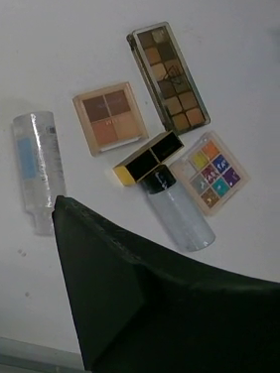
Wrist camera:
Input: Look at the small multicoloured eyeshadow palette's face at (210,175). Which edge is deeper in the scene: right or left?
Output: Right
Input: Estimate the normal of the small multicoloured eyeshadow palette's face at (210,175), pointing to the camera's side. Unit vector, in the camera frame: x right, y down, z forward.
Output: x=0.57, y=-0.10, z=-0.82
